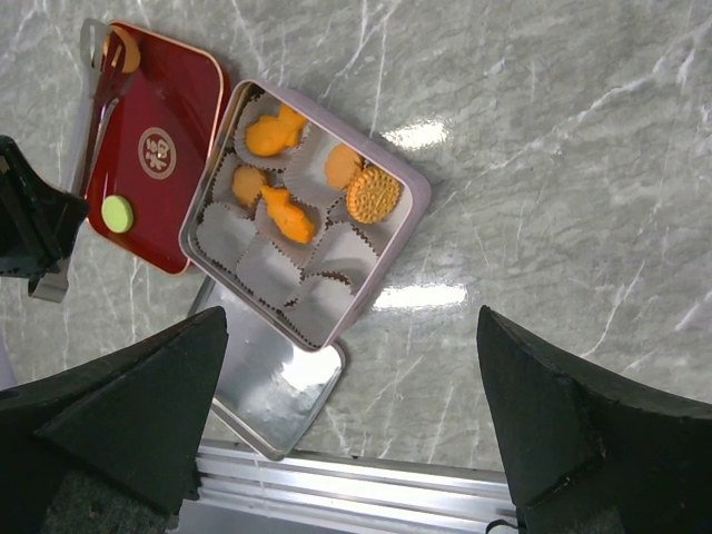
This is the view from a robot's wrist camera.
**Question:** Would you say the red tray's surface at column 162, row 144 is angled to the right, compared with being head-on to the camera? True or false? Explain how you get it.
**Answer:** Normal (right, down, forward): (-0.42, 0.23, -0.88)
Result: False.

